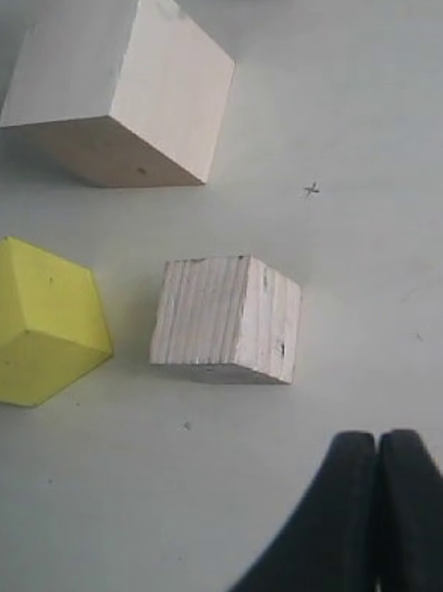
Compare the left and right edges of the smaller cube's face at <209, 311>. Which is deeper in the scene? left
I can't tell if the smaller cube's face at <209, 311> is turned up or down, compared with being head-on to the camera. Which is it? up
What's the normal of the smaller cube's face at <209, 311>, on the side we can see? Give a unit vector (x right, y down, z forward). [-0.58, -0.25, -0.78]
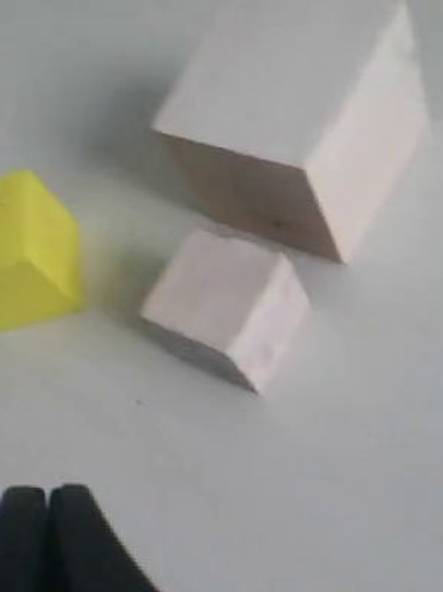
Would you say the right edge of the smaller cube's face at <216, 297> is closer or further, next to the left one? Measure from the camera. closer
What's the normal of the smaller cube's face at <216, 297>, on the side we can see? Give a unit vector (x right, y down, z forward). [-0.32, -0.40, -0.86]
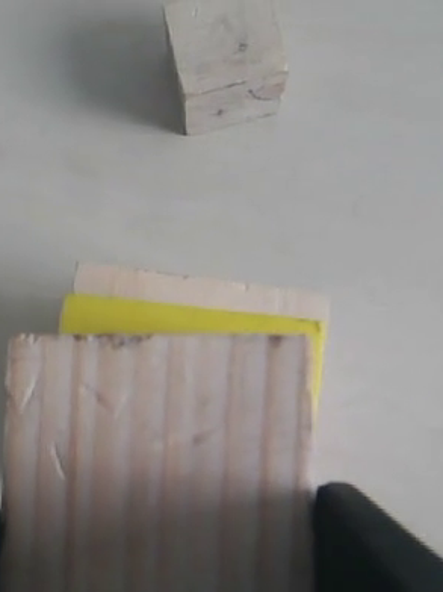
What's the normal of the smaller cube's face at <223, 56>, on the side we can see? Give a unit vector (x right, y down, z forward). [0.00, -0.02, -1.00]
